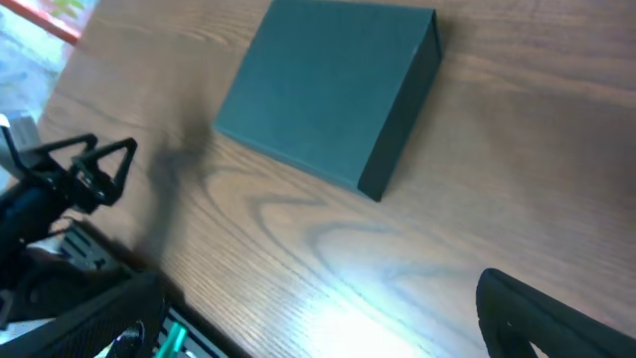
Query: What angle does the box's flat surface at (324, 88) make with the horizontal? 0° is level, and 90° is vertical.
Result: 1 deg
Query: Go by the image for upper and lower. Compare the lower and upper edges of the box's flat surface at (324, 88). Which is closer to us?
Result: Lower
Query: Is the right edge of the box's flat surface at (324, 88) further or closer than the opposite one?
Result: Closer
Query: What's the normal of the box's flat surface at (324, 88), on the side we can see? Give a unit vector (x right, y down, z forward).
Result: x=-0.42, y=-0.23, z=-0.88
